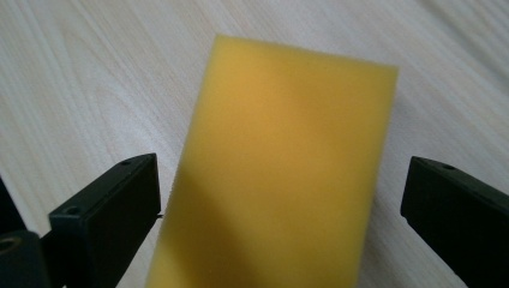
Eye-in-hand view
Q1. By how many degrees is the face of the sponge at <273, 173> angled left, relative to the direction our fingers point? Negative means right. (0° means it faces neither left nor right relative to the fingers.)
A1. 8

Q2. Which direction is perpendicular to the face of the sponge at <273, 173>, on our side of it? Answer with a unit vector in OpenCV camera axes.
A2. (-0.11, -0.11, -0.99)

